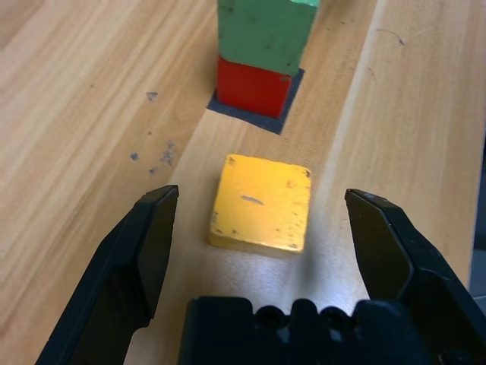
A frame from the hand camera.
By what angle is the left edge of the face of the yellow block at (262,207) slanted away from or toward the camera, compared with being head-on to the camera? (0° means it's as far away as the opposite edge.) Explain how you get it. Normal (right, down, forward): [0.05, -0.36, -0.93]
Result: toward by 6 degrees
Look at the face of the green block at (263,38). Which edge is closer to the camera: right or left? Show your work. Normal (right, down, forward): [-0.23, 0.90, -0.36]
Result: right
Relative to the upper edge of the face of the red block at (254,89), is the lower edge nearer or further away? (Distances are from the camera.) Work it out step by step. Normal (right, down, forward): [-0.24, 0.90, -0.38]
Result: further away
